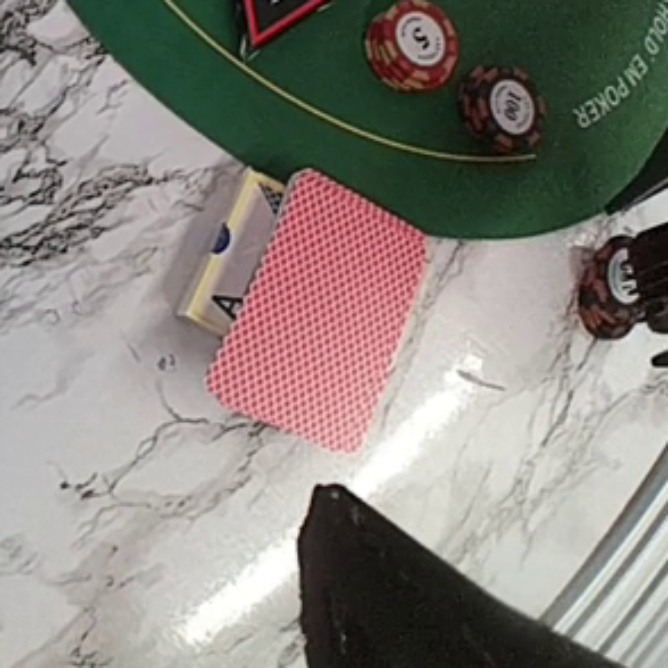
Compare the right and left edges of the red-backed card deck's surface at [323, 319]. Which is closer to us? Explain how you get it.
Normal (right, down, forward): (0.39, -0.01, -0.92)
Result: left
